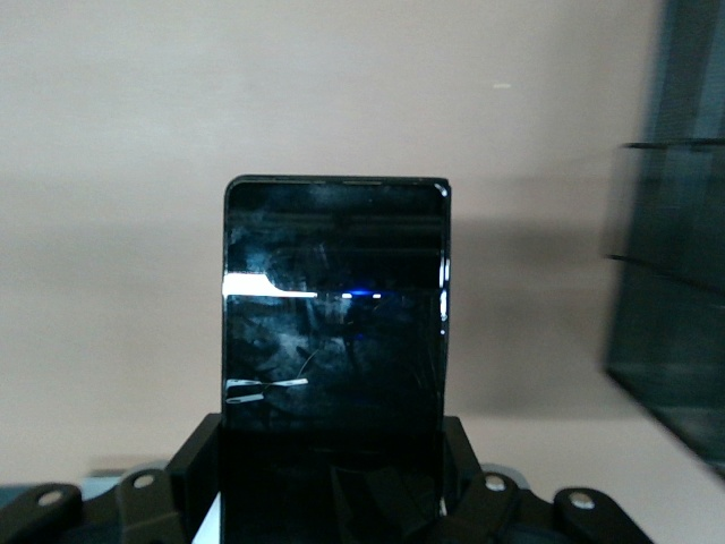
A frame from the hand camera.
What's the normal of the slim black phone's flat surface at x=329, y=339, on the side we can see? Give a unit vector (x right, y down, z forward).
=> x=-0.03, y=0.04, z=-1.00
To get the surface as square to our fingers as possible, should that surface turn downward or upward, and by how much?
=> Turn it down by 4°
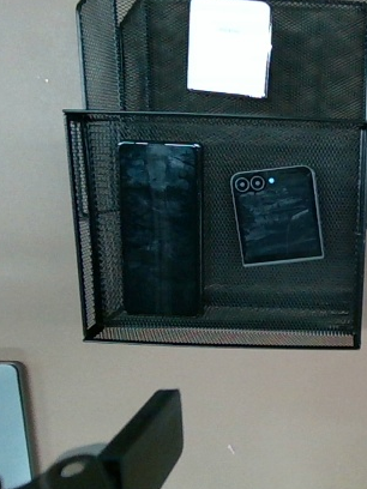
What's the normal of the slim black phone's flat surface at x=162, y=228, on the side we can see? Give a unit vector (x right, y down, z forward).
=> x=-0.20, y=0.20, z=-0.96
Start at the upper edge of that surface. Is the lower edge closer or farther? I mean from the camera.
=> Farther
